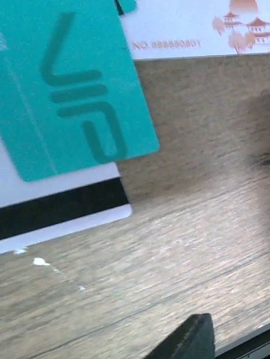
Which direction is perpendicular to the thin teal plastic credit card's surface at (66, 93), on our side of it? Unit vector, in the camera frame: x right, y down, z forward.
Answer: (-0.02, 0.18, -0.98)
